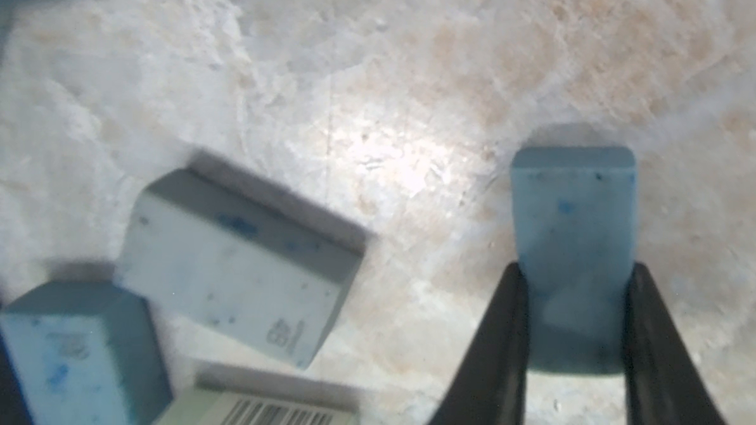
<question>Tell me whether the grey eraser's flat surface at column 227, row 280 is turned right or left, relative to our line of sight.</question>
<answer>Left.</answer>
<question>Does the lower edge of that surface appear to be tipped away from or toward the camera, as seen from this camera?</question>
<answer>Away from the camera.</answer>
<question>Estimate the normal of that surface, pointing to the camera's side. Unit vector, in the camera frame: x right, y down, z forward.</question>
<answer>[-0.39, 0.52, -0.76]</answer>
